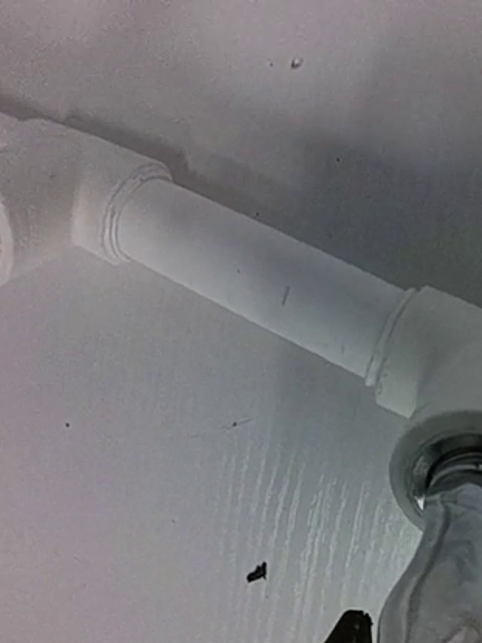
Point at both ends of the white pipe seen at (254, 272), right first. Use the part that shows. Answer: (384, 338) and (124, 204)
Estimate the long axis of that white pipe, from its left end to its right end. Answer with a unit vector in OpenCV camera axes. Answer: [0.82, 0.44, -0.37]
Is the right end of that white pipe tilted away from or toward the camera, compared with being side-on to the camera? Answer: Toward
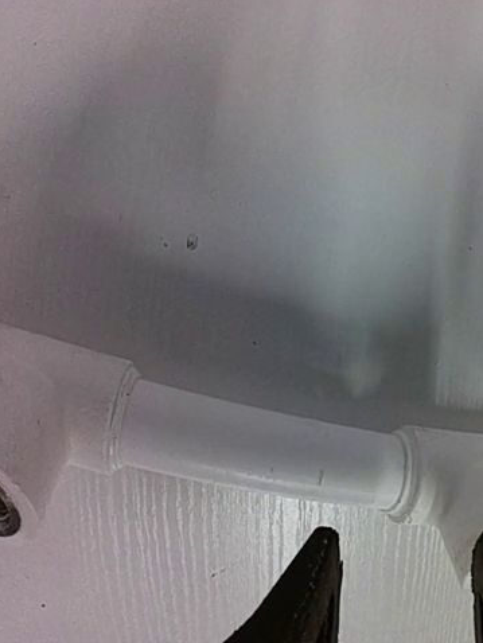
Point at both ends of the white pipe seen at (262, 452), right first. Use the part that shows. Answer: (403, 477) and (123, 417)
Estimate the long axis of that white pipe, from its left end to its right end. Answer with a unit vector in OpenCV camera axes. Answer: [0.96, 0.27, 0.03]
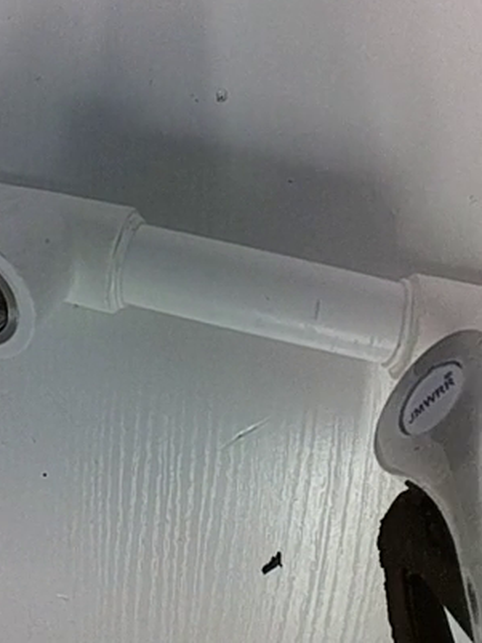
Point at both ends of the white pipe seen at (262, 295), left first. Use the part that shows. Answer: (122, 264) and (402, 325)
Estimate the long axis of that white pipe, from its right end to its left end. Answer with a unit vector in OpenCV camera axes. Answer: [-0.98, -0.22, 0.02]
